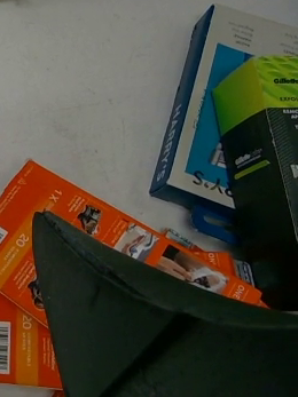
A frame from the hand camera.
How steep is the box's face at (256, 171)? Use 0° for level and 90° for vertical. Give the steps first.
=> Normal (right, down, forward): x=-0.90, y=0.00, z=-0.44
Up: x=0.40, y=-0.26, z=-0.88
Result: 88°
